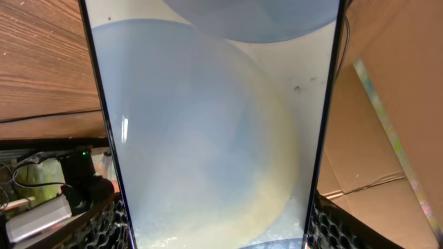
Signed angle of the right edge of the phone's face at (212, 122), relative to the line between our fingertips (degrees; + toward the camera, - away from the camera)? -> -1
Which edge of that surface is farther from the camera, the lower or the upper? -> lower
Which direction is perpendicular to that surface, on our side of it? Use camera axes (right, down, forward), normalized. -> [0.01, 0.32, -0.95]
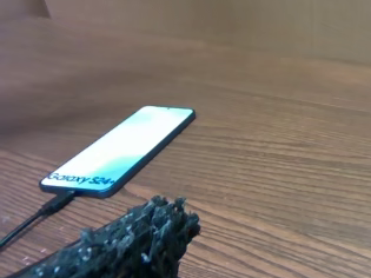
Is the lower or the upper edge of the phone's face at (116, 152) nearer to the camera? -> lower
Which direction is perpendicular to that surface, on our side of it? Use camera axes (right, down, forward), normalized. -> [-0.22, -0.84, -0.50]
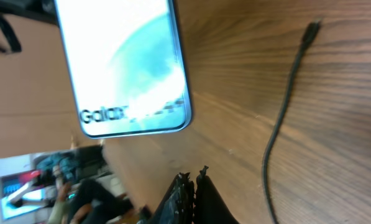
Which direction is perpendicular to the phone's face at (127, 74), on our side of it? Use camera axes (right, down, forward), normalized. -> [-0.40, 0.15, -0.90]
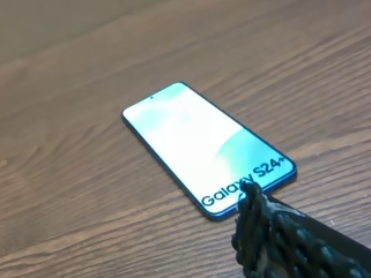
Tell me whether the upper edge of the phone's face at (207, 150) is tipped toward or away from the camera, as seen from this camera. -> away
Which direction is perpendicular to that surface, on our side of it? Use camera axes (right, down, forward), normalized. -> [-0.19, -0.71, -0.68]
